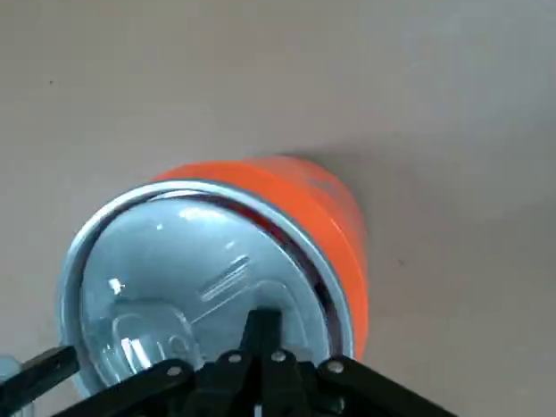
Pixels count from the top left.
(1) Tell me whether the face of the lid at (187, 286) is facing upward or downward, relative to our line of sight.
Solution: Downward
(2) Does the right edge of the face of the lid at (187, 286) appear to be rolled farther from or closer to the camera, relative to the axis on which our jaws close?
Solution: Closer to the camera
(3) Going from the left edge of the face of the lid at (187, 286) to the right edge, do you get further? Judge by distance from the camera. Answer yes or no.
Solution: No
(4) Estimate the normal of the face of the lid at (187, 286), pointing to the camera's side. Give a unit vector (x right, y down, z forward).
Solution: [-0.23, 0.11, -0.97]
